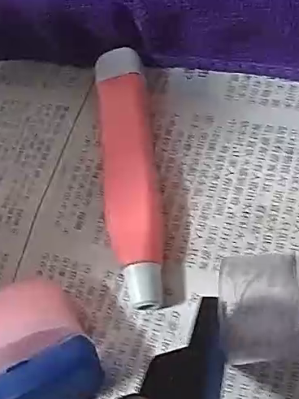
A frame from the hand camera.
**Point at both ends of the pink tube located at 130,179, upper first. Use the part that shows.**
119,48 and 146,309

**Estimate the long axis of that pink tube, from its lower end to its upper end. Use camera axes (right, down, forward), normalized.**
[-0.12, -0.90, 0.41]

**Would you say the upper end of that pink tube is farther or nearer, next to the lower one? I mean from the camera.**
farther

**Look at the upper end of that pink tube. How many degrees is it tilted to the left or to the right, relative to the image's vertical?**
left by 6°

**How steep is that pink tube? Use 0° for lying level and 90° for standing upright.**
4°

